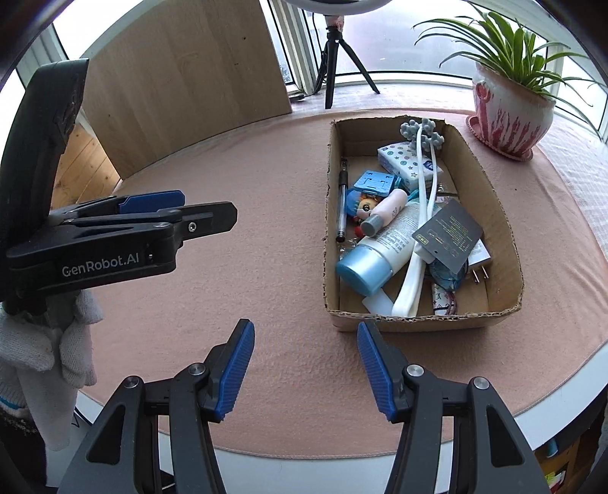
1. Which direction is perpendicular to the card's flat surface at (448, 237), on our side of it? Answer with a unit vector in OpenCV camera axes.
[0.05, -0.62, -0.79]
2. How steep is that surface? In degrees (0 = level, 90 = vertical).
17 degrees
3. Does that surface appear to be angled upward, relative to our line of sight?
Yes
